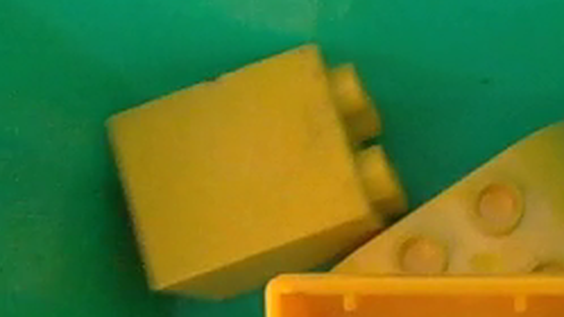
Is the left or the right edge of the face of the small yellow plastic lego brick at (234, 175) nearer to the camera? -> right
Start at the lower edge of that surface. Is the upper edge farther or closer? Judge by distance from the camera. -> farther
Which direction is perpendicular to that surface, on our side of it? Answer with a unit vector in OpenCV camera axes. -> (-0.27, -0.18, -0.95)
